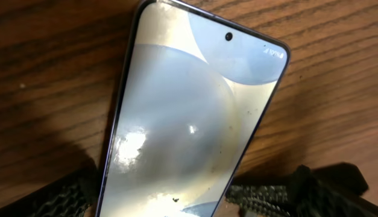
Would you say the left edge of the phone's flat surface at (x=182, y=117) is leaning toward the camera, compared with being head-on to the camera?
Yes.

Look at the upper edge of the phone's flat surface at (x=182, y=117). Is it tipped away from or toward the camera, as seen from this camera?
Toward the camera.

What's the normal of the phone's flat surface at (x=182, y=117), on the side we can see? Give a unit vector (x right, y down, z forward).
[0.32, 0.43, -0.84]

